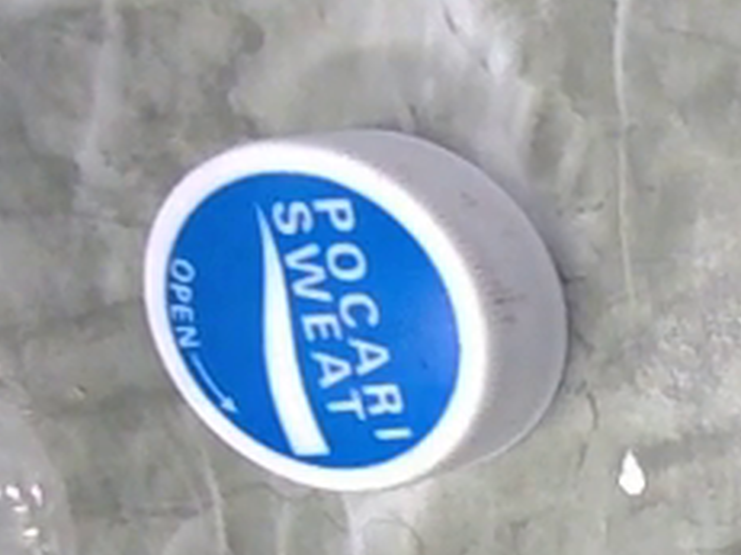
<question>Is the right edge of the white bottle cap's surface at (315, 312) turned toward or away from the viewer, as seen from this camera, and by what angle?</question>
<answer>30° toward.</answer>
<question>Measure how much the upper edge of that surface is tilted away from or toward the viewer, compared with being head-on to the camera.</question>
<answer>8° toward.</answer>
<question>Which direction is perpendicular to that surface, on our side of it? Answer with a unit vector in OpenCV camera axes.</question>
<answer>x=-0.47, y=0.10, z=-0.88</answer>
